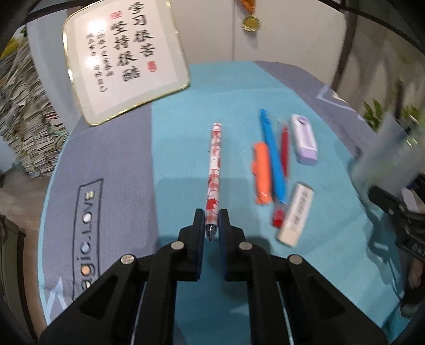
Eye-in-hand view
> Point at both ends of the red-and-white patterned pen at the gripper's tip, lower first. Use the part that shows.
(210, 241) and (216, 122)
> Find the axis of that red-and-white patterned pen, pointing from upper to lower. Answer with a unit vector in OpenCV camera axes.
[-0.05, 0.81, -0.58]
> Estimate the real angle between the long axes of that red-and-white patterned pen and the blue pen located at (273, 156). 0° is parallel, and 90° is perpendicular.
4 degrees
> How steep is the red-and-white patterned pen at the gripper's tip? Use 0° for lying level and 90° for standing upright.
1 degree
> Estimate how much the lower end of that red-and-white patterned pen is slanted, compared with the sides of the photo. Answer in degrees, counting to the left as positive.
3
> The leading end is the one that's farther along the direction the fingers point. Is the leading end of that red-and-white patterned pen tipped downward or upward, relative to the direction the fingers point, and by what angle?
Up by 39 degrees
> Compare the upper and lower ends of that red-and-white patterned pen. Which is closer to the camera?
Lower
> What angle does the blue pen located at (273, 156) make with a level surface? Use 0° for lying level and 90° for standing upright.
4 degrees
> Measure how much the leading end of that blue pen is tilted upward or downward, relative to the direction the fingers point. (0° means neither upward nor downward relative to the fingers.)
Up by 36 degrees
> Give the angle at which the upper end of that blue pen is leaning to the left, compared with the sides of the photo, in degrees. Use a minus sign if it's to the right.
13
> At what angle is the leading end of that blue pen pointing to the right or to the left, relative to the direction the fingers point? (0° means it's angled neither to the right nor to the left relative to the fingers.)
Right by 6 degrees
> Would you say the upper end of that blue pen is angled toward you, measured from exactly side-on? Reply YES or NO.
NO
